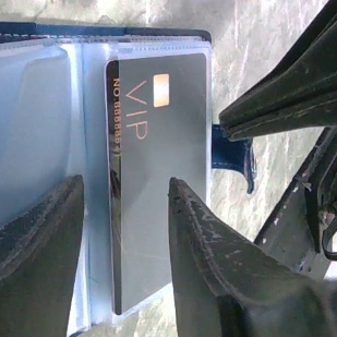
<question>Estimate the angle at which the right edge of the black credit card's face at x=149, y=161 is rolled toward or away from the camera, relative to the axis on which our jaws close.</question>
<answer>away by 51 deg</answer>
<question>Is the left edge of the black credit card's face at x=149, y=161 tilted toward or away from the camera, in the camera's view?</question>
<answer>toward</answer>
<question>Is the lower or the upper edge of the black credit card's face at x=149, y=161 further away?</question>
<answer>lower</answer>
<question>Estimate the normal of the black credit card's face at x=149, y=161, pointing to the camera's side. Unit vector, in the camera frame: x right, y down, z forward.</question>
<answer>[0.81, 0.16, -0.57]</answer>
